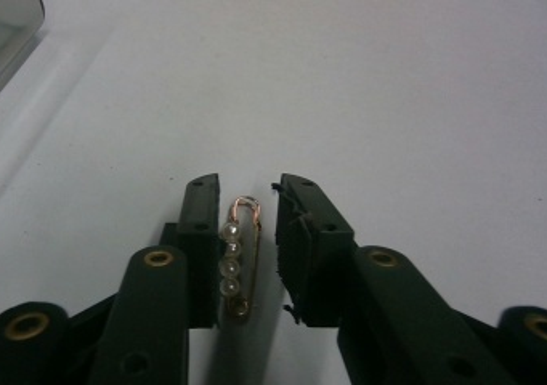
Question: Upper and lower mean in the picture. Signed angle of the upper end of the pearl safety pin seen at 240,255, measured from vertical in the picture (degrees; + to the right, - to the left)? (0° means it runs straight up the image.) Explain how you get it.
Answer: Ends: upper 246,196; lower 234,317
Result: 6

